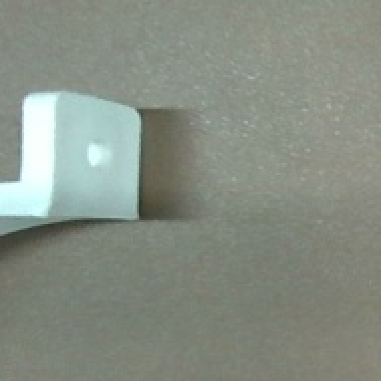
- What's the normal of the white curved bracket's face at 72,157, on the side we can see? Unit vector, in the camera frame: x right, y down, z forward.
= x=0.83, y=0.03, z=-0.56
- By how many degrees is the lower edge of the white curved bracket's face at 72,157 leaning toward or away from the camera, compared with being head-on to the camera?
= 2 degrees away.
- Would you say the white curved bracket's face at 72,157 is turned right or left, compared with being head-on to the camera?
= Right.
